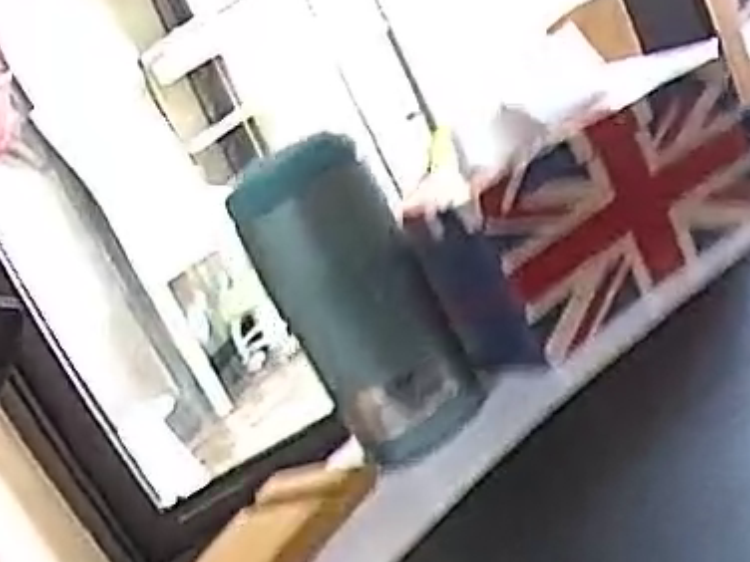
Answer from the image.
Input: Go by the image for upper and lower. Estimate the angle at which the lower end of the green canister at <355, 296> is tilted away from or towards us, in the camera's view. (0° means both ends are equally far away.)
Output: away by 11°
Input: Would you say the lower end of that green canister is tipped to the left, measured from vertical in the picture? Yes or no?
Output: no
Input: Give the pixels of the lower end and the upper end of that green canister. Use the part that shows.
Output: <438, 444> and <278, 149>
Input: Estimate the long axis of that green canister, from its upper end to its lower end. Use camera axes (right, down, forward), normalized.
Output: x=0.50, y=0.85, z=0.18
